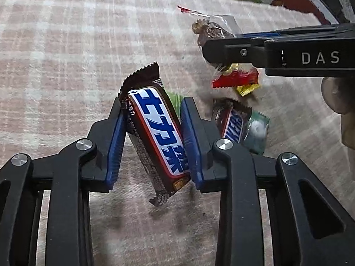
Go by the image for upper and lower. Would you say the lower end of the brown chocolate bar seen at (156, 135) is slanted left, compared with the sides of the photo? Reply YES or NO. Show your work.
Ends: lower (178, 200); upper (135, 68)
Result: NO
